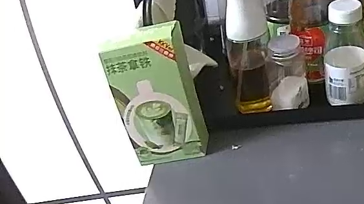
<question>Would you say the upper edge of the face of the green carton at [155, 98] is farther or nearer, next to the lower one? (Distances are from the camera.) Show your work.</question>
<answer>Normal (right, down, forward): x=-0.19, y=0.59, z=-0.79
Result: Nearer</answer>
